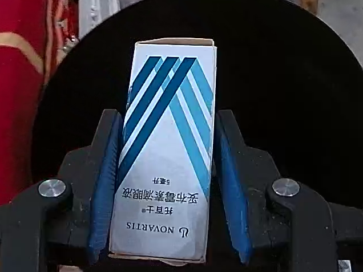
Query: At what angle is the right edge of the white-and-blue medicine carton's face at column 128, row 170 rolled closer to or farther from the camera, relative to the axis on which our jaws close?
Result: Closer by 7 deg
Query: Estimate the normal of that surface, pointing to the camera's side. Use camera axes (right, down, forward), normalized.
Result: [-0.06, -0.21, -0.98]
